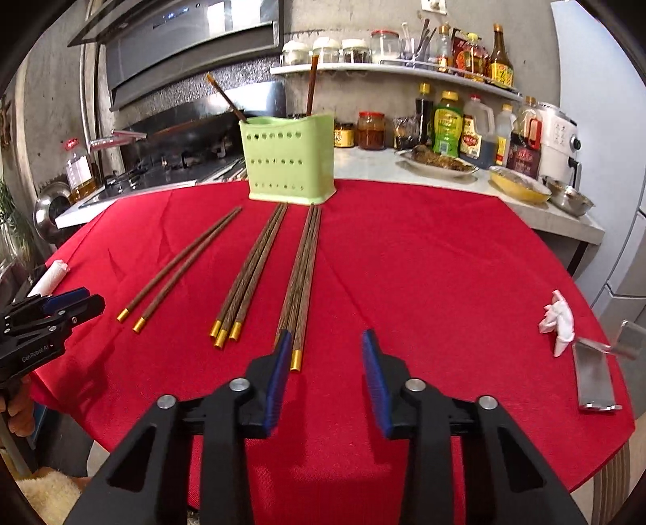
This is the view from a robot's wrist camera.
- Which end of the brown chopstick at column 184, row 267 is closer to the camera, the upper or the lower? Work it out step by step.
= Ends: upper column 240, row 207; lower column 135, row 332
Axis, lower to upper (right, down, forward): (0.18, -0.59, 0.79)
Result: lower
